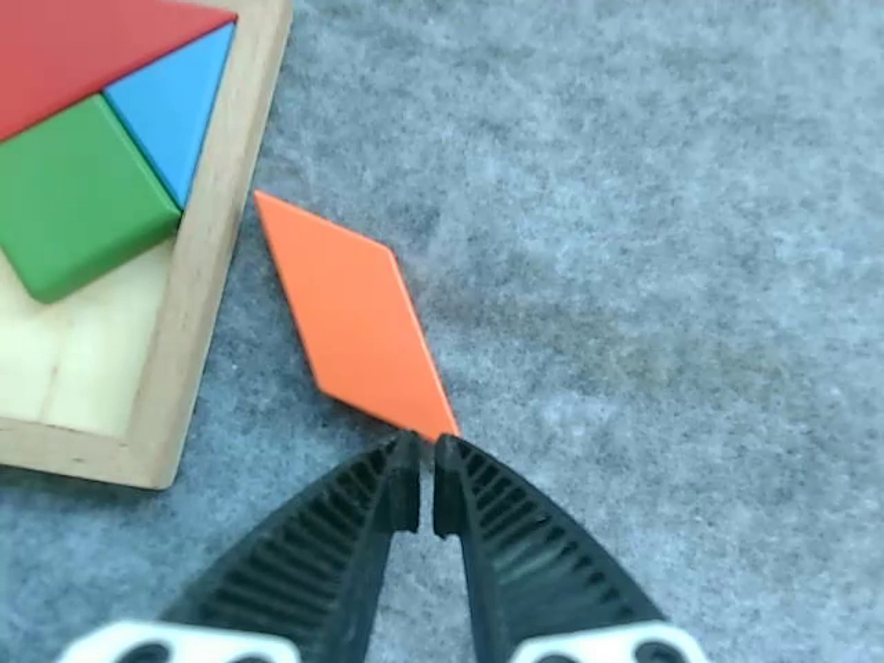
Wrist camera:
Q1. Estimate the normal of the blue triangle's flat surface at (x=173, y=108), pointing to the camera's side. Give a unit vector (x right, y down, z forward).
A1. x=0.07, y=-0.21, z=-0.98

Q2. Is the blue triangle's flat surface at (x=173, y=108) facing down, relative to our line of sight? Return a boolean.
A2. False

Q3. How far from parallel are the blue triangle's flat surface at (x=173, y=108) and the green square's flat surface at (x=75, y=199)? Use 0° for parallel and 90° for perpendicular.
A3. 1°

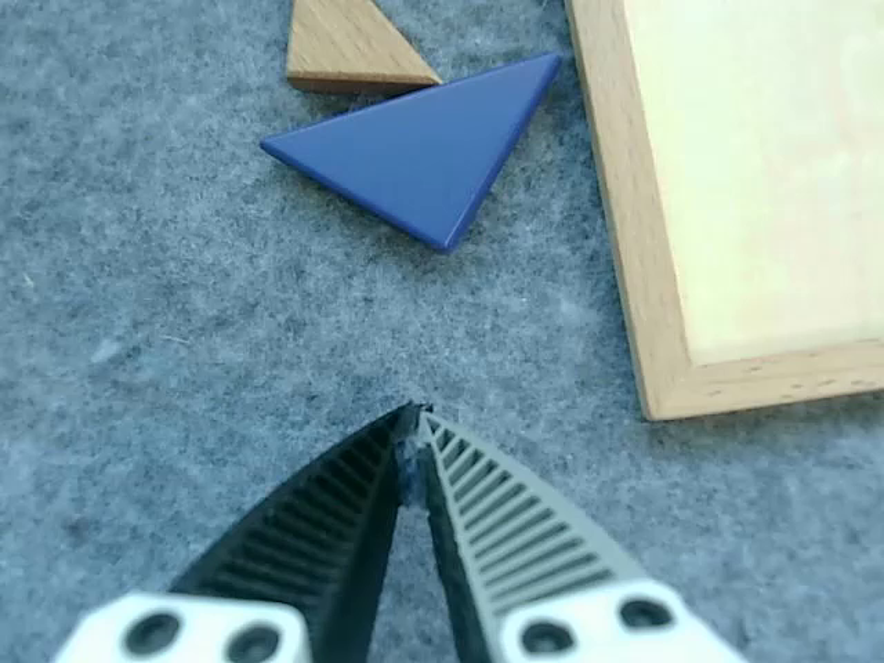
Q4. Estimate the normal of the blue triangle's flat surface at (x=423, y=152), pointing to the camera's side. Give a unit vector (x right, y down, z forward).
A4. x=-0.10, y=-0.06, z=-0.99

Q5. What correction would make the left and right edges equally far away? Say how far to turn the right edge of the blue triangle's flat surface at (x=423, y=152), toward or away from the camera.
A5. Turn it 8° away from the camera

